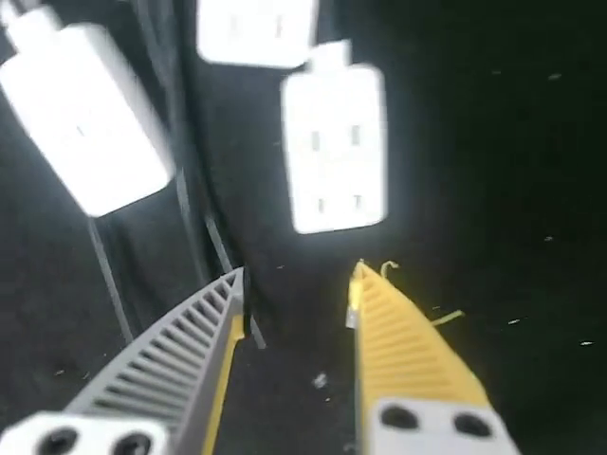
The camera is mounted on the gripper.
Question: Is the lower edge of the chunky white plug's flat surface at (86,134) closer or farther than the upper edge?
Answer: Farther.

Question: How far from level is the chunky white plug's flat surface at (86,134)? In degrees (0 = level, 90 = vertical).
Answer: 1 degree.

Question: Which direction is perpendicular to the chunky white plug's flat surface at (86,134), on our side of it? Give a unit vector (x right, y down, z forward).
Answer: (0.02, 0.42, -0.91)

